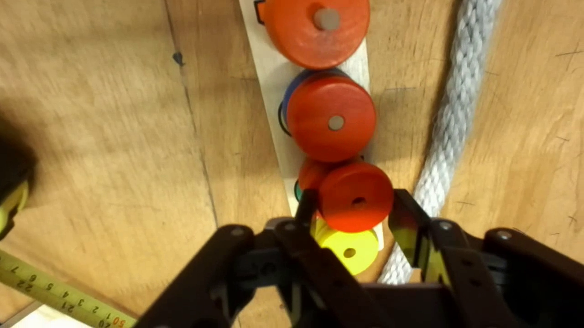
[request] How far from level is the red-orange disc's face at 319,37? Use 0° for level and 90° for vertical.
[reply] 2 deg
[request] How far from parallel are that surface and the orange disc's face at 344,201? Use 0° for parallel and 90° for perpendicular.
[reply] 5 deg
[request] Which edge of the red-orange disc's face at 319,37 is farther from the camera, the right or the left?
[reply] The right edge
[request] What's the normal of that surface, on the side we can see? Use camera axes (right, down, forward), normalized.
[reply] (0.13, 0.47, -0.88)
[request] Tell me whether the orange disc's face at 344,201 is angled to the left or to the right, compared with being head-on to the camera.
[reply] To the right
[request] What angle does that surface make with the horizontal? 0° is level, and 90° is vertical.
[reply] 5 deg
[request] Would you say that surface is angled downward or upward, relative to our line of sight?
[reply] Downward
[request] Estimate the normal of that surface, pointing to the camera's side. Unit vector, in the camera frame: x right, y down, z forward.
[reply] (0.12, 0.40, -0.91)
